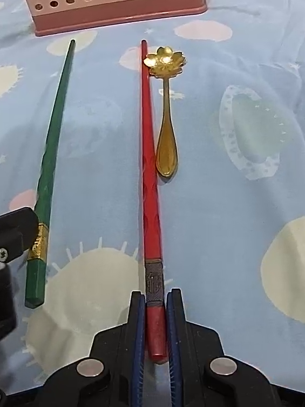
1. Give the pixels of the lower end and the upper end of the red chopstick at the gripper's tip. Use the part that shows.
(158, 363) and (143, 40)
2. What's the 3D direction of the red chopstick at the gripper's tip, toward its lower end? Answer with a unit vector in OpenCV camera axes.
(0.04, 0.79, -0.61)
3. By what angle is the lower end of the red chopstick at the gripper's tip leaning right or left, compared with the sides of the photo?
3 degrees right
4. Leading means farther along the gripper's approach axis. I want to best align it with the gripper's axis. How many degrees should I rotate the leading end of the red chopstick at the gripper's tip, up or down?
turn it 40 degrees down
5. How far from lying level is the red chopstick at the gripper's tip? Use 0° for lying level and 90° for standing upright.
2 degrees
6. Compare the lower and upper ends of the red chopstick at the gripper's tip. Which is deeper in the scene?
the upper end
